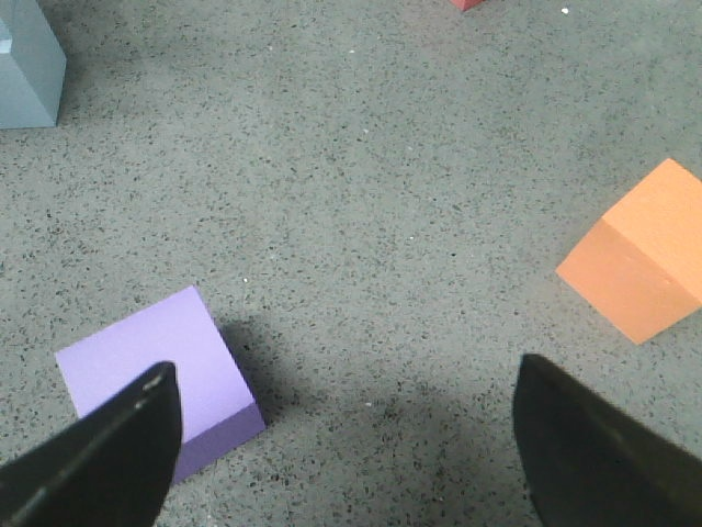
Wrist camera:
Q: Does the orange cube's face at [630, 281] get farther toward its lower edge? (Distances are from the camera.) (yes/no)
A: Yes
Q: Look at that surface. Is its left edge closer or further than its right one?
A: Further
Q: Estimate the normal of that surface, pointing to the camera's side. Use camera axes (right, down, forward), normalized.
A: [-0.76, 0.56, -0.35]
